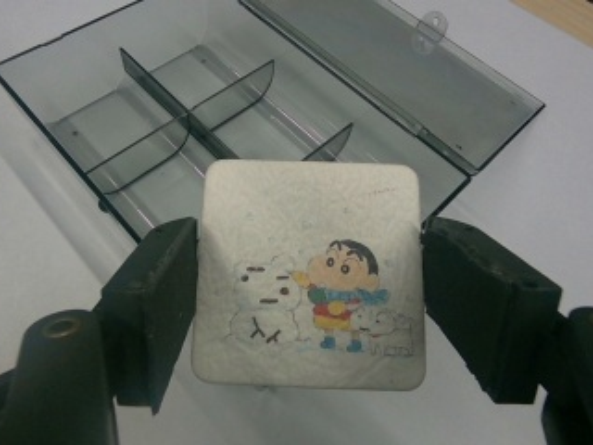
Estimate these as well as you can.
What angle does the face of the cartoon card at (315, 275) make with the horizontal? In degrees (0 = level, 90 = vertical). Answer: 14 deg.
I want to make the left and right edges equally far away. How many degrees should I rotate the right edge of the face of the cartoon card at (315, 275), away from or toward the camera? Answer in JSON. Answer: {"turn": "toward", "degrees": 3}
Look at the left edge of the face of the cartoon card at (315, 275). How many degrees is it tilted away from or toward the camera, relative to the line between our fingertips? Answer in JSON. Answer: {"direction": "away", "degrees": 3}
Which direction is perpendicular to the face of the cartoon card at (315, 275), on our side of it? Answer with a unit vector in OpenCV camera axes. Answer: (0.00, -0.25, -0.97)
